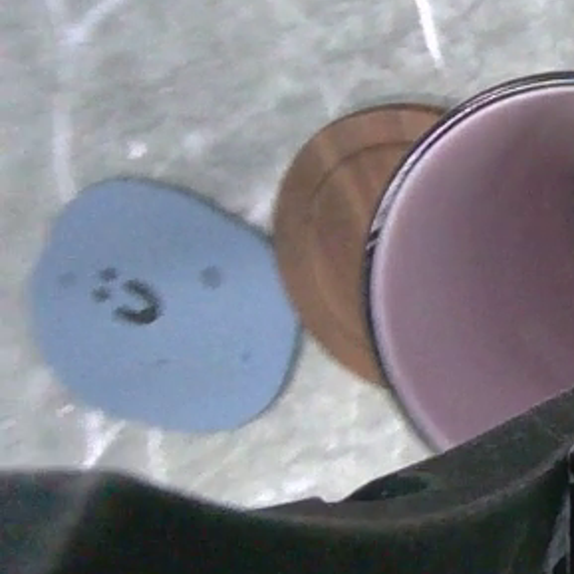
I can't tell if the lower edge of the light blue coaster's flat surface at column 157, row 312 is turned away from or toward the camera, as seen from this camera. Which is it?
away from the camera
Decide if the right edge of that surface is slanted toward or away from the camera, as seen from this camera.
toward the camera
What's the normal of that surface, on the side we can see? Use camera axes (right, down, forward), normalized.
[-0.60, 0.29, -0.75]
